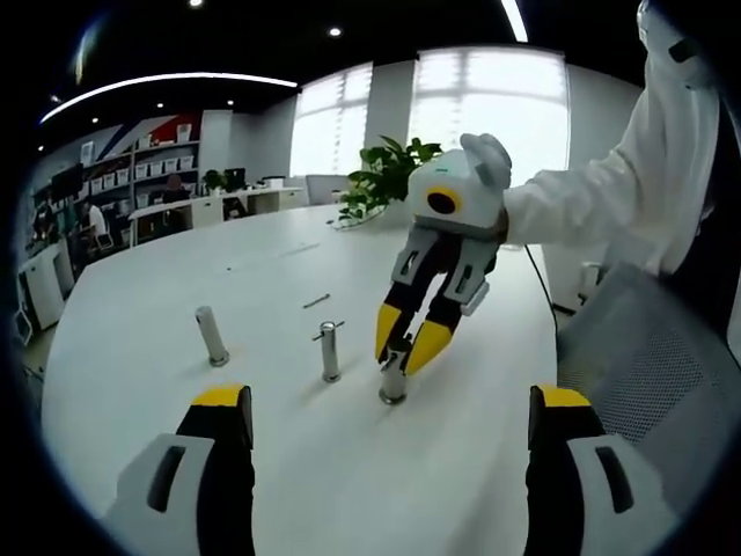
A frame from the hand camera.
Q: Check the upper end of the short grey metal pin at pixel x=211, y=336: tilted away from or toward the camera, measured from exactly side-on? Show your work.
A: Ends: upper x=201, y=306; lower x=223, y=365
Axis, lower to upper (right, down, forward): x=0.04, y=-0.91, z=-0.41
Result: toward
